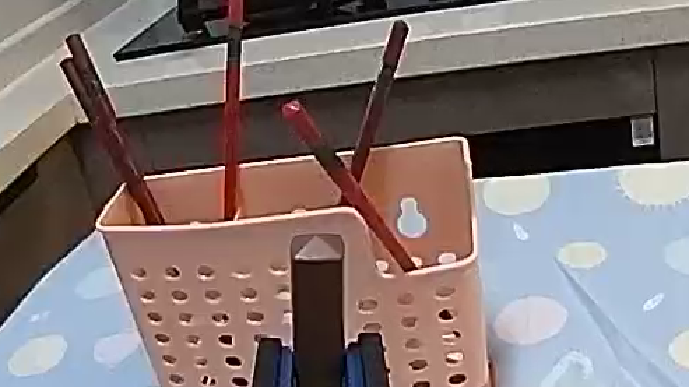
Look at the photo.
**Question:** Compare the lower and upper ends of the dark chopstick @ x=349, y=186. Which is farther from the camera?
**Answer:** The lower end

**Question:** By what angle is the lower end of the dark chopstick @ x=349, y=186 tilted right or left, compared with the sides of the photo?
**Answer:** Right by 37 degrees

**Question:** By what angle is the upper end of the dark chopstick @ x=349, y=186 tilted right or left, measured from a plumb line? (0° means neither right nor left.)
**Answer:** Left by 18 degrees

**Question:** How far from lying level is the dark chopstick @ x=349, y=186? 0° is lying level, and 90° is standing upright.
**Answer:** 62 degrees

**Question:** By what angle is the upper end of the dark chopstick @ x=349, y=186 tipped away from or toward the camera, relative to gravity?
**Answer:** Toward the camera by 23 degrees

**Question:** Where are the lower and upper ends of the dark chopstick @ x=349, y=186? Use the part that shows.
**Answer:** x=412, y=270 and x=285, y=102

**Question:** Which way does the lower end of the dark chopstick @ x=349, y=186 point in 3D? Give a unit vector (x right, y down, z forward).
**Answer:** (0.43, 0.55, 0.72)

